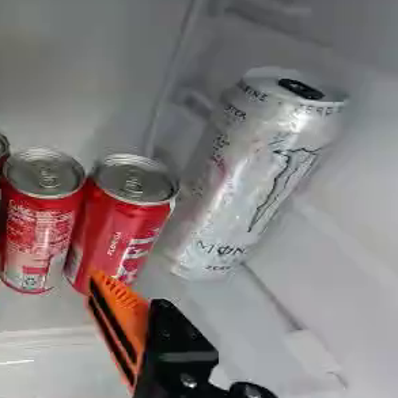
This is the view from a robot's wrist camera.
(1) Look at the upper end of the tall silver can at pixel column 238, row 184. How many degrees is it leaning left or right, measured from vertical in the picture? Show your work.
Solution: Ends: upper column 301, row 71; lower column 184, row 277
Result: 30 deg right
